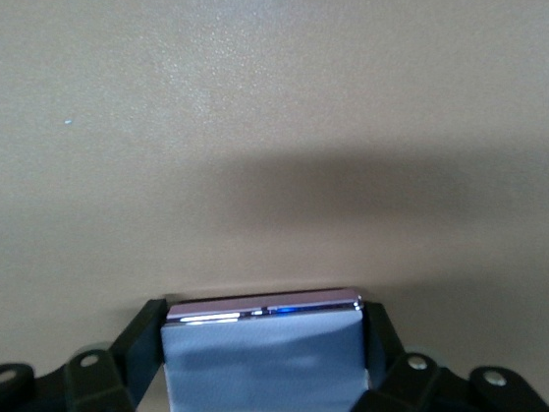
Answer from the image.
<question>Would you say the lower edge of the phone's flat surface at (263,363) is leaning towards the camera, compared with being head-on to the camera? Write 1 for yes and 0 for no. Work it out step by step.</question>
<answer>Normal (right, down, forward): [-0.04, 0.17, -0.98]
Result: 0</answer>
